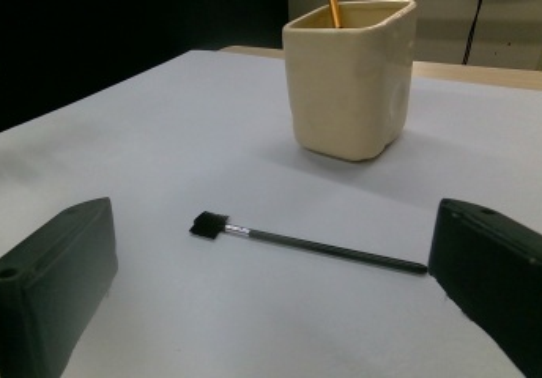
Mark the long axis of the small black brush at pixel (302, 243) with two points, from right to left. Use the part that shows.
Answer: (427, 271) and (191, 219)
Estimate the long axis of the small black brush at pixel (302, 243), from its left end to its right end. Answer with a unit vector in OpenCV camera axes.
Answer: (0.91, 0.14, -0.39)
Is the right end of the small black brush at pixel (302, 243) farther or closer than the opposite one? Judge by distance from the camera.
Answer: Closer
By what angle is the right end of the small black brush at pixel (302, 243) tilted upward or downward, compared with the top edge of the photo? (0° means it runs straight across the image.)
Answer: Down by 12 deg
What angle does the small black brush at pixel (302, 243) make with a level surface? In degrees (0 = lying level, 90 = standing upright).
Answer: 0 deg
